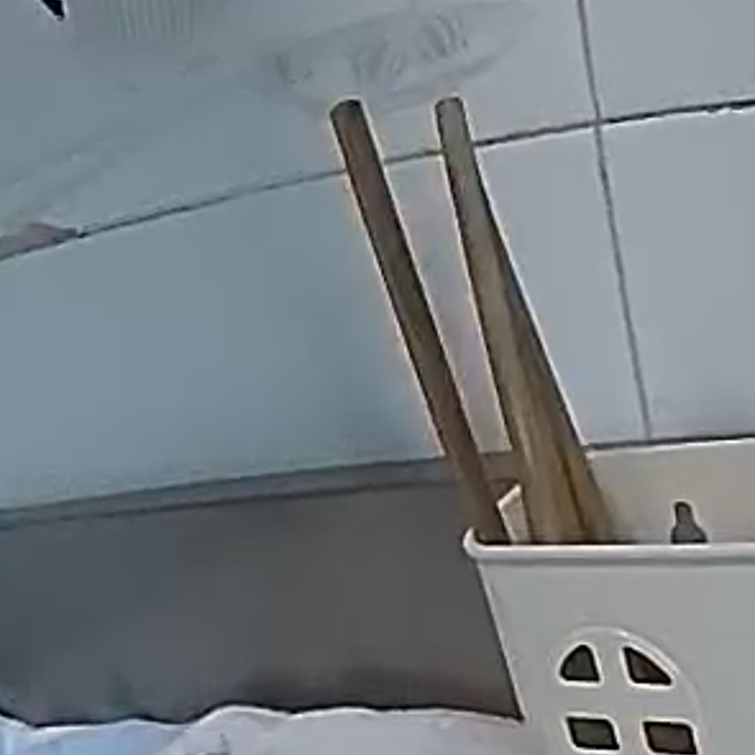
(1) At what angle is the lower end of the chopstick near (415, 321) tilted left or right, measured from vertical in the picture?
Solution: right by 19°
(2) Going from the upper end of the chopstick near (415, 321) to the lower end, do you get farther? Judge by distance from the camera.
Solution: yes
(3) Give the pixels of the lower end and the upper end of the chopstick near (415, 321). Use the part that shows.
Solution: (495, 541) and (342, 100)
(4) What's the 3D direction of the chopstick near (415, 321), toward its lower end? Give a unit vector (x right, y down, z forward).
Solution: (0.35, 0.90, 0.26)
